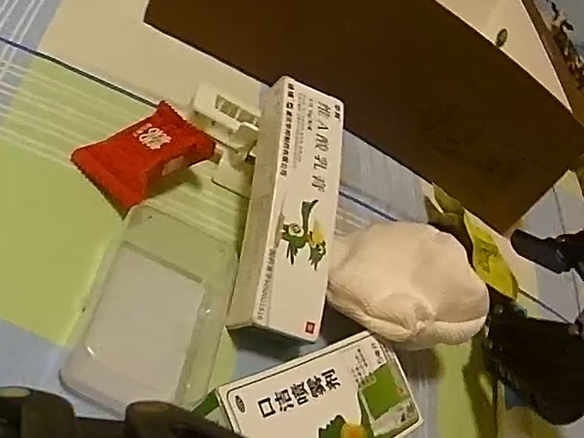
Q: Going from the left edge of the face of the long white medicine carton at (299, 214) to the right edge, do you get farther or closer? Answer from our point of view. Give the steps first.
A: Normal (right, down, forward): x=0.52, y=-0.25, z=-0.82
Result: farther
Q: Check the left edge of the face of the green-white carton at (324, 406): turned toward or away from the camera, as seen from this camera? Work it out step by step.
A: Normal (right, down, forward): x=0.54, y=-0.59, z=-0.60
Result: toward the camera
